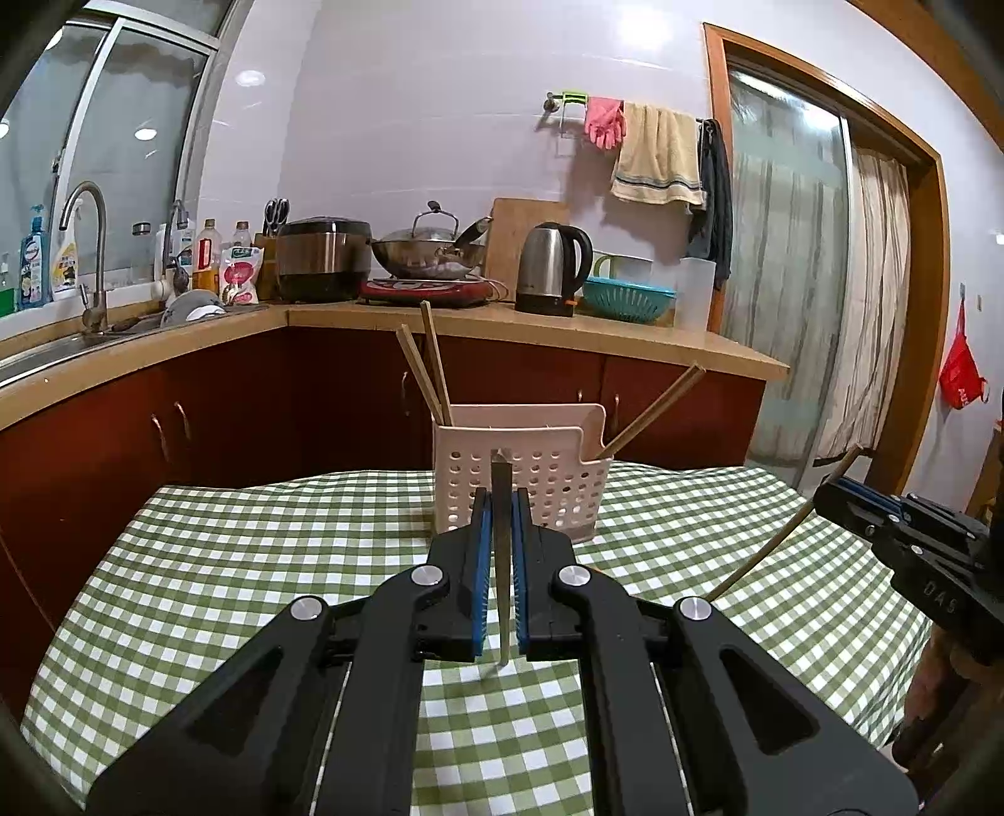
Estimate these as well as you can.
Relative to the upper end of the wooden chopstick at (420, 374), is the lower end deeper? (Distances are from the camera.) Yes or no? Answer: Yes
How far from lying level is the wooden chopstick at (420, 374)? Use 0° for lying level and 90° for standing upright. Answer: 64°
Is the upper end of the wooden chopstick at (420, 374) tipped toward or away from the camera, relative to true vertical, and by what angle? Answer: Toward the camera by 15°
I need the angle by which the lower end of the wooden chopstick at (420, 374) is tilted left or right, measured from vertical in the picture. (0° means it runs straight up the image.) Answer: Right by 23°
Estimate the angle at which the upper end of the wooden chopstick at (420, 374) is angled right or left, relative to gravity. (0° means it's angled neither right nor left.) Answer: Left by 22°
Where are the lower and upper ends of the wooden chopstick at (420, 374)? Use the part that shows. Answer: (442, 424) and (400, 324)
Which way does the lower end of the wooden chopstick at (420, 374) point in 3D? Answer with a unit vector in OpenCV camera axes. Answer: (0.24, 0.77, 0.59)
